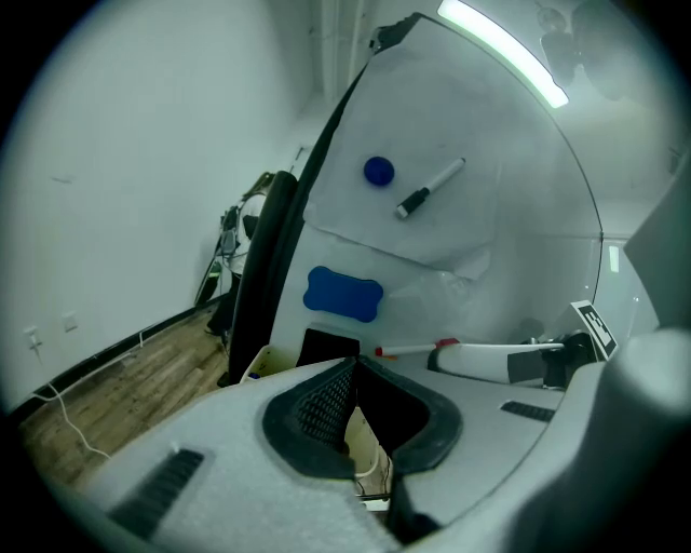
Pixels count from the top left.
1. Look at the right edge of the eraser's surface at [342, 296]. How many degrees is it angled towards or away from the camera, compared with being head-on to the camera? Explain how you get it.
Normal (right, down, forward): [0.10, 0.09, -0.99]
Result: 5 deg away from the camera
